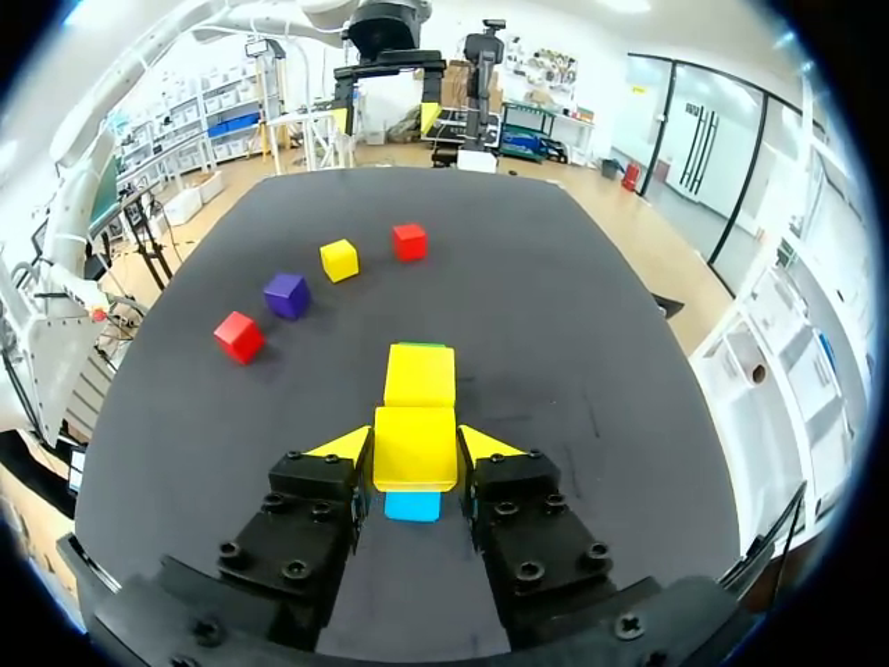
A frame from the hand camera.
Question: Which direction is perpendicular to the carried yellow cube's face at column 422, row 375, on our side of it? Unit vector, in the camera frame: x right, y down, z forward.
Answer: [0.09, -0.63, -0.77]

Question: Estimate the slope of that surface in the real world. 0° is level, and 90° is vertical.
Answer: 1 degree

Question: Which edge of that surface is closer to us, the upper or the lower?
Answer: Lower

